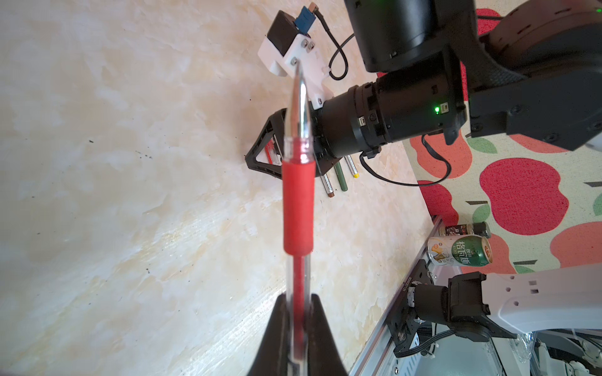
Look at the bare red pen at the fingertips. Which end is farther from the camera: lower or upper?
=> the lower end
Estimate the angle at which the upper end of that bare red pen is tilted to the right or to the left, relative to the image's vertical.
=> 0°
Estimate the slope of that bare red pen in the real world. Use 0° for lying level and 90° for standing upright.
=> 24°
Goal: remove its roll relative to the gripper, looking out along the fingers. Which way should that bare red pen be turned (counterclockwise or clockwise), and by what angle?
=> turn it 1° clockwise
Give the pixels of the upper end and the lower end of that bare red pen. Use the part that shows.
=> column 297, row 61 and column 299, row 374
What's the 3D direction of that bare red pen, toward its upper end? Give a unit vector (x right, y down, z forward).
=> (0.00, -0.96, -0.27)
